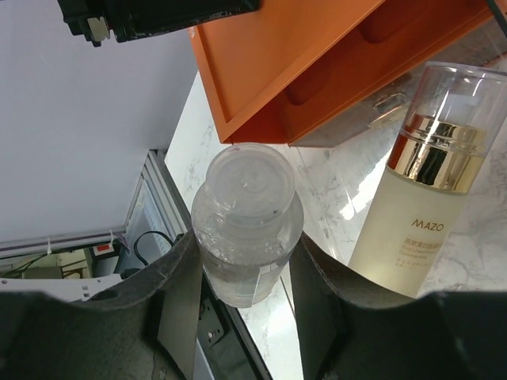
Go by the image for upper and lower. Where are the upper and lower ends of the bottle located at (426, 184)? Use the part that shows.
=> (481, 68) and (379, 284)
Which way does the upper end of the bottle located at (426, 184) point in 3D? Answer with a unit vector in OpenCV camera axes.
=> [0.26, -0.91, -0.30]
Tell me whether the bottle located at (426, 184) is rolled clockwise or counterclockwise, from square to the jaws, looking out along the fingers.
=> Clockwise
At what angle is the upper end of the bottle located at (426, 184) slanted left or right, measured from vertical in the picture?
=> Right by 25°
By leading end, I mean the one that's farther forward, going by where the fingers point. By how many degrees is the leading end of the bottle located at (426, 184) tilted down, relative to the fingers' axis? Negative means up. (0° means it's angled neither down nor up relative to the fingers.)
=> -59
